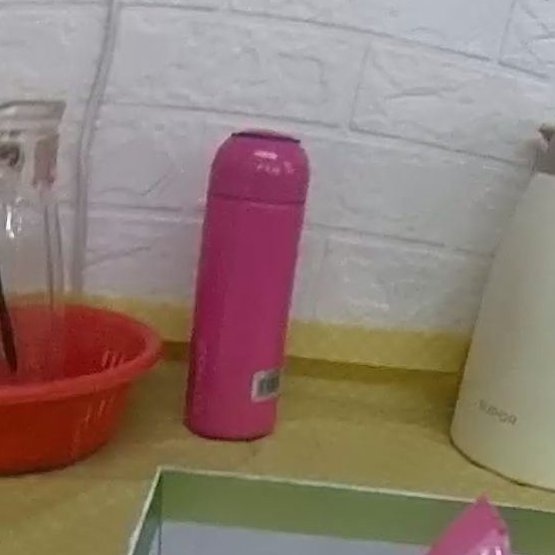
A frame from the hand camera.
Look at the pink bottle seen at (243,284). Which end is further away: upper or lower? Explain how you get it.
Ends: lower (231,439); upper (261,131)
Axis, upper to lower (right, down, forward): x=-0.09, y=0.99, z=0.14
Result: lower
